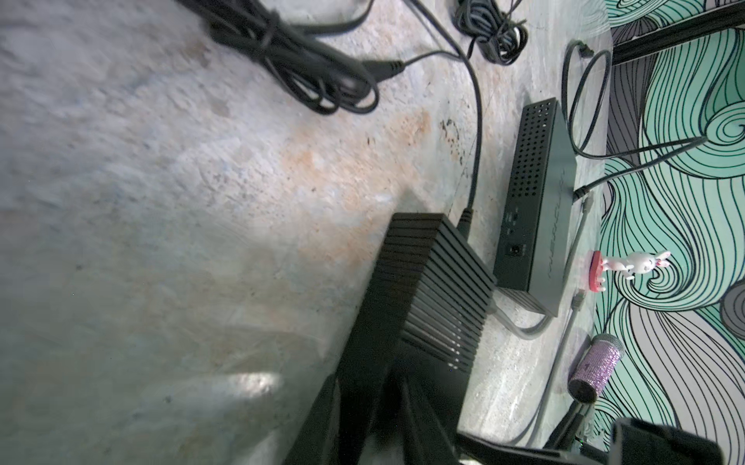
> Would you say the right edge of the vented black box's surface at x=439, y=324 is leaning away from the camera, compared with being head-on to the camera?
Yes.
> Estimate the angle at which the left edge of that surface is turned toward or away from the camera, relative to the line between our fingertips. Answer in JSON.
{"direction": "toward", "degrees": 41}
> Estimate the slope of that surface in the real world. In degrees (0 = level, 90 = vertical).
1°.
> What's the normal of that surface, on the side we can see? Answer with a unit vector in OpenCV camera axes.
(0.69, 0.01, -0.73)
